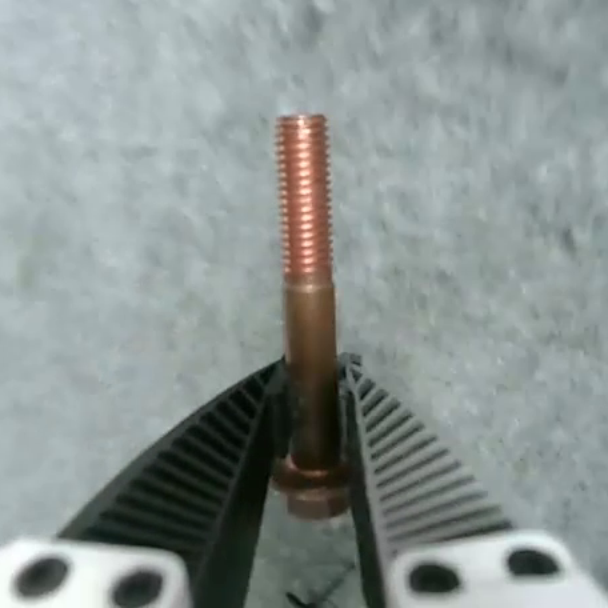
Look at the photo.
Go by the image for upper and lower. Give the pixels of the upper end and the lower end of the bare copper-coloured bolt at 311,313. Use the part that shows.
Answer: 302,115 and 320,518
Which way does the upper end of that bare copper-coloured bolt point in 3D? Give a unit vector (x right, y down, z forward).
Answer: (-0.04, -0.98, -0.17)
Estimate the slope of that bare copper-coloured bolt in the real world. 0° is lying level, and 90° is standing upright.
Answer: 1°
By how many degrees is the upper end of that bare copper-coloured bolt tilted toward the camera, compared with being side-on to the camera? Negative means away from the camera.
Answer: 12
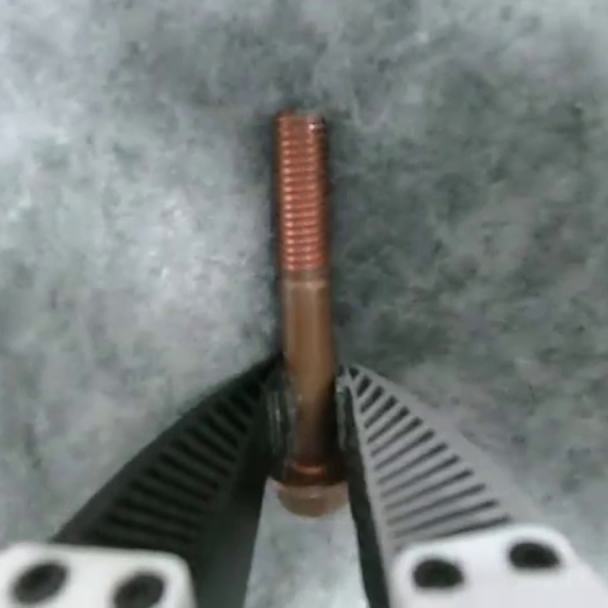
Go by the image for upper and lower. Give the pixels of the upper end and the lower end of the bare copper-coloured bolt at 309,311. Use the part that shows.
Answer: 301,112 and 316,515
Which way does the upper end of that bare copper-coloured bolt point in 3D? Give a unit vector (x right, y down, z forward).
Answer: (-0.04, -0.94, -0.34)
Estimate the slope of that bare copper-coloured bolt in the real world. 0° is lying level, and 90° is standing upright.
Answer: 2°
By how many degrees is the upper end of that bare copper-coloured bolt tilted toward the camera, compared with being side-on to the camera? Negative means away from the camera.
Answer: 23
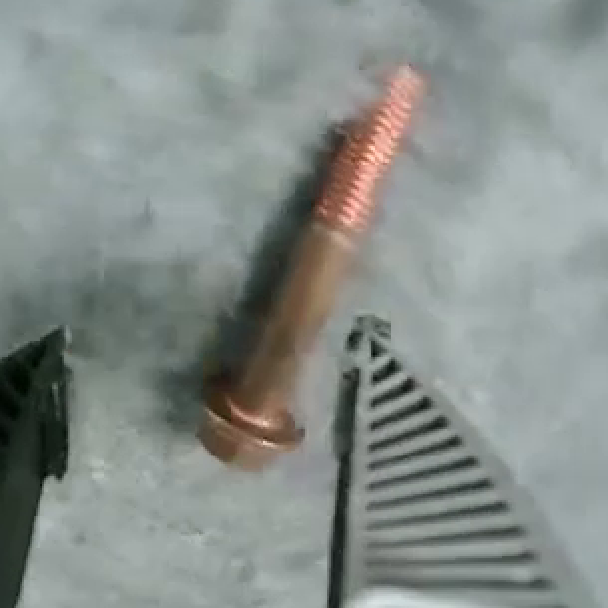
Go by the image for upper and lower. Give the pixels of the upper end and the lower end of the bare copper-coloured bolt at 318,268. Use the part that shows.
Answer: 406,65 and 233,465
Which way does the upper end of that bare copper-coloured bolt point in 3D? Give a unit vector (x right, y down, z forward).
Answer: (0.38, -0.88, -0.30)
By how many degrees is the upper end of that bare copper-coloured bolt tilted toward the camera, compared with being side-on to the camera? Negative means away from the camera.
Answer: 16
